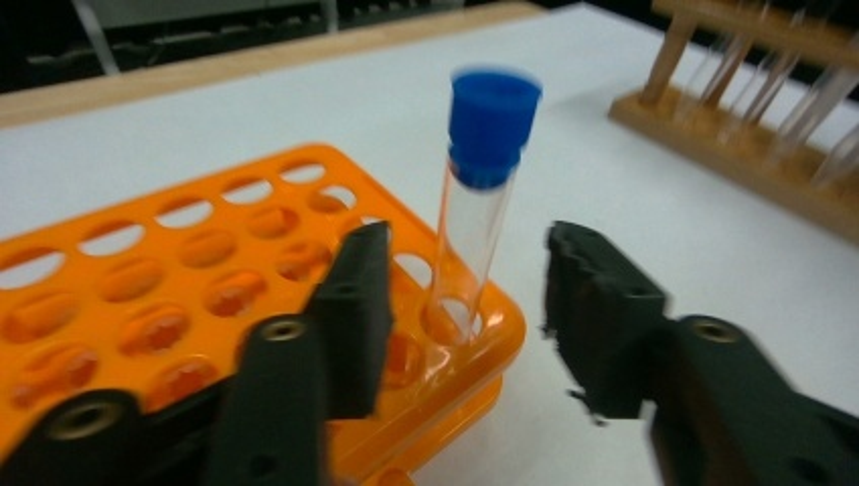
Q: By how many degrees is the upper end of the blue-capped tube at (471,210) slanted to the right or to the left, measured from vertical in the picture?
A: 11° to the right
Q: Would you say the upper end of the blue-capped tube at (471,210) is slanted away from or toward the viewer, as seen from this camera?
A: Toward the viewer
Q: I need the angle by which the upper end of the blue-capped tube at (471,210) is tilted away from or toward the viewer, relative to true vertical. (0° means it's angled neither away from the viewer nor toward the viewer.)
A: 2° toward the viewer
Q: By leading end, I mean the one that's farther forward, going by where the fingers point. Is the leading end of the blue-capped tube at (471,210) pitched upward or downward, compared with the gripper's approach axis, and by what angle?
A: 61° downward
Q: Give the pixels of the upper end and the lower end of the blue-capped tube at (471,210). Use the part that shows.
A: (499,70) and (445,344)
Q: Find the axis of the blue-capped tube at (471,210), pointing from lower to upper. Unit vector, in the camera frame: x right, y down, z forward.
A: [0.08, -0.69, -0.72]
